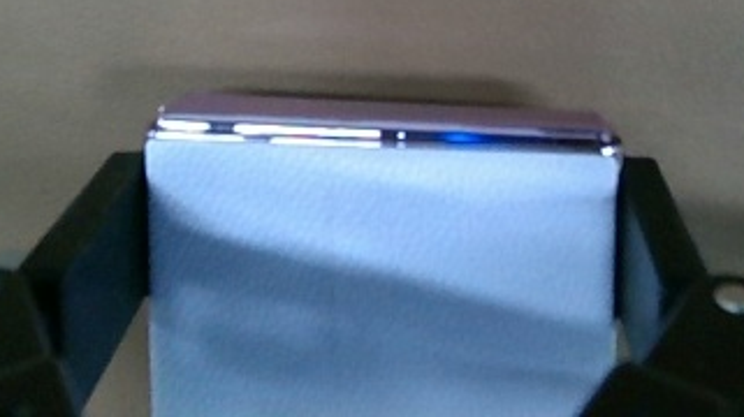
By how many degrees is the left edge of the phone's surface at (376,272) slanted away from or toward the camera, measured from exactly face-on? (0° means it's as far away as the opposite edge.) 7 degrees away
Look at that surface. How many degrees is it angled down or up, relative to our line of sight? 29 degrees down
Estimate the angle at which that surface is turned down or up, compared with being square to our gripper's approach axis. 2 degrees up
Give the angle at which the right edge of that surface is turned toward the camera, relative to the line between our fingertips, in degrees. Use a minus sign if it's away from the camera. 3
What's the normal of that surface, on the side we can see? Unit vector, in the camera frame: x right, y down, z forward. x=-0.12, y=0.42, z=-0.90
